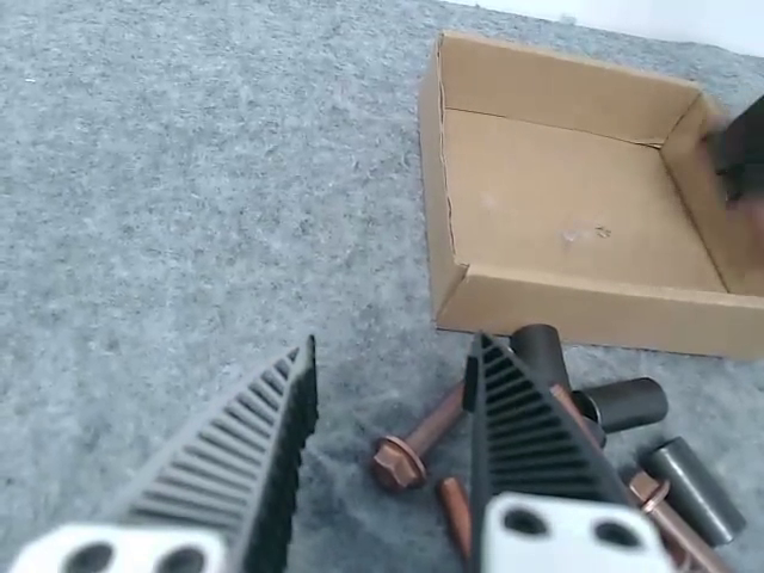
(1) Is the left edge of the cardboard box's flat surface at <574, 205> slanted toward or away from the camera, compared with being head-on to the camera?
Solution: Toward the camera
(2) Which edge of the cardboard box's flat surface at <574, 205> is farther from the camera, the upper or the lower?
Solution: The upper edge
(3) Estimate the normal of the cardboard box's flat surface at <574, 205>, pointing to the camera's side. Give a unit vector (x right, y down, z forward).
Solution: [0.22, -0.56, -0.80]
